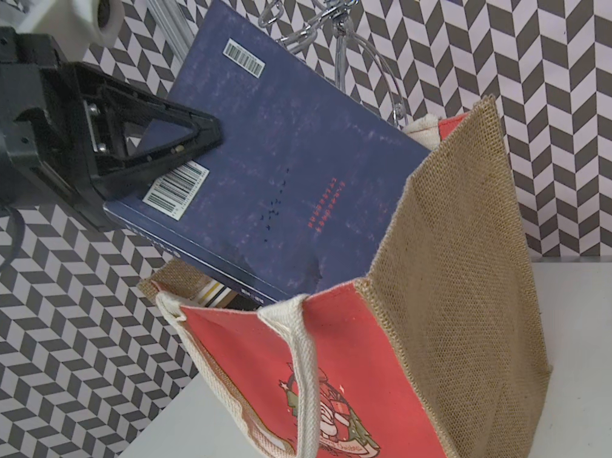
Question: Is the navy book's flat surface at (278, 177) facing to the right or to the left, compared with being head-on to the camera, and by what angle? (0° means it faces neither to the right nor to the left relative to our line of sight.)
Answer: Right by 4°.

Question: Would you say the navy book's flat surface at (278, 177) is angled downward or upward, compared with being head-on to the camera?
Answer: Up.

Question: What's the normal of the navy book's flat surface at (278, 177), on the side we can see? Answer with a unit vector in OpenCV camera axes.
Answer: (0.12, -0.40, -0.91)

